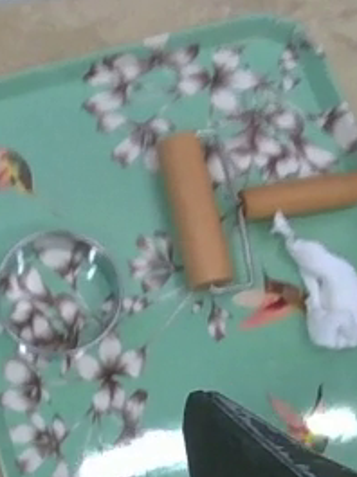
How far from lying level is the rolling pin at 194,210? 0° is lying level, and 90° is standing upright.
1°

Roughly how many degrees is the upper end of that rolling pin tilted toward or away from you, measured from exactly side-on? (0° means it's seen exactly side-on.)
away by 18°

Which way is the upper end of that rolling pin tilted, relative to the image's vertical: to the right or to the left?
left

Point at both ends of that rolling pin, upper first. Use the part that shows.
174,133 and 214,286

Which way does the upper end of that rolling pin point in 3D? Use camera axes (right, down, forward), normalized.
[-0.23, -0.93, 0.28]

